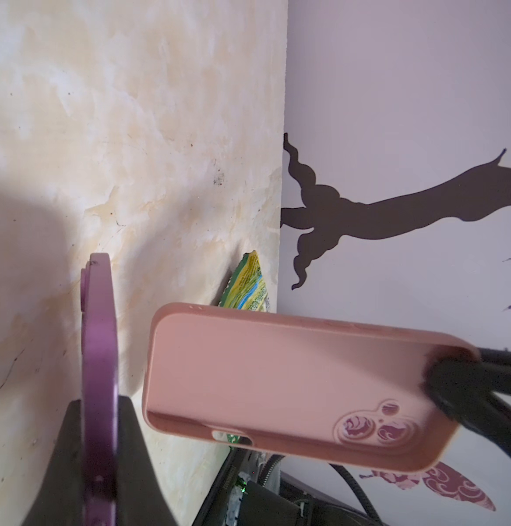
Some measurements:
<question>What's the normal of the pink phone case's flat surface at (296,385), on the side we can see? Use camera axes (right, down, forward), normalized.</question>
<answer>[0.31, 0.39, -0.87]</answer>
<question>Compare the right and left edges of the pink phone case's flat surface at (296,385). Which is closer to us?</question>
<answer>the left edge</answer>
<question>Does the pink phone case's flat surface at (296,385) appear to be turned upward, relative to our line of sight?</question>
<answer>no</answer>
